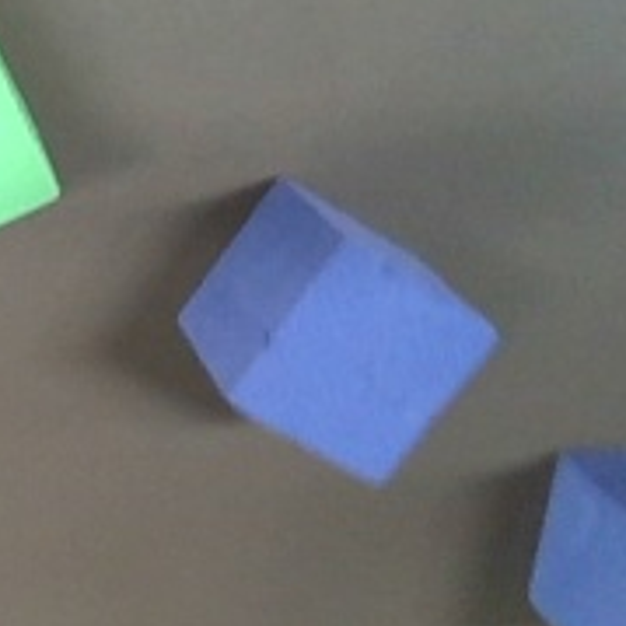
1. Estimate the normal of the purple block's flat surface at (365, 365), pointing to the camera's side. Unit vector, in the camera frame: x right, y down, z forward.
(0.34, 0.35, -0.87)
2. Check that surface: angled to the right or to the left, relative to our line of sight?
right
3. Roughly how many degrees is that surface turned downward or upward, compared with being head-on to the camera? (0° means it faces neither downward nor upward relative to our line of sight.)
24° down
